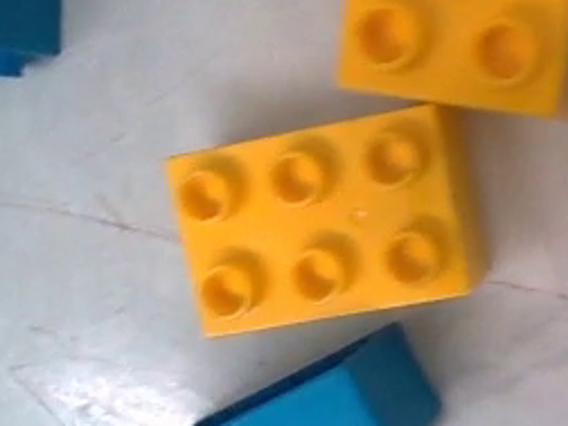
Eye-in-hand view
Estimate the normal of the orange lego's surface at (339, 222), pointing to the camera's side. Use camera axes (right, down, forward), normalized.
x=-0.36, y=0.10, z=-0.93

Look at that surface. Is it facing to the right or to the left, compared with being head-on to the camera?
Left.

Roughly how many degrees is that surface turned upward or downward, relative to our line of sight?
Down by 7 degrees.

